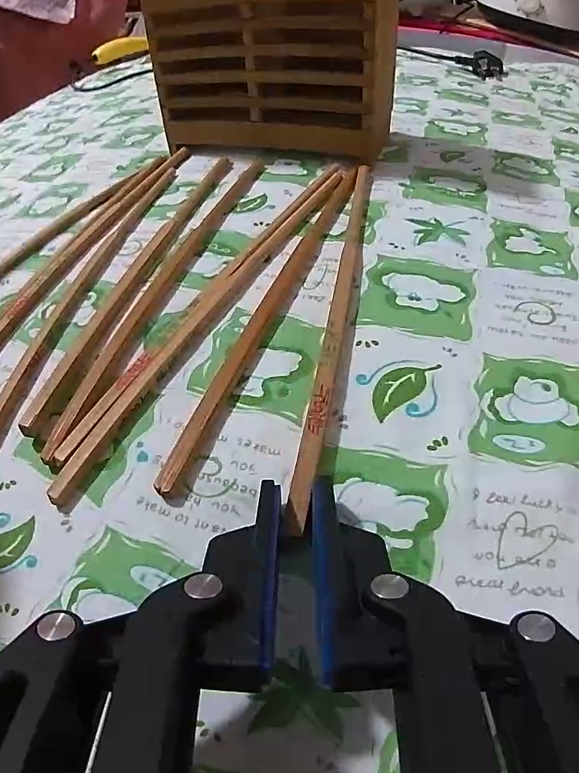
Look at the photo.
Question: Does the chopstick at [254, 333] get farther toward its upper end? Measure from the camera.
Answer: yes

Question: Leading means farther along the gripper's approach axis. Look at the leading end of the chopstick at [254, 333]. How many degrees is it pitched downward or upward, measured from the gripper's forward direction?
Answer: 36 degrees up

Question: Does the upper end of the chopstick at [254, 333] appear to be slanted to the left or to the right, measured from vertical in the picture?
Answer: right

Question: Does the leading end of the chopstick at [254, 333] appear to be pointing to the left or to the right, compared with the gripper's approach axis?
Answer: right

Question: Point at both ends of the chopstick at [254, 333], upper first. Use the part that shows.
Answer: [354, 175] and [159, 494]

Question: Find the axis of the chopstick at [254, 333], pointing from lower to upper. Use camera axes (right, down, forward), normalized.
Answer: [0.37, -0.74, 0.56]

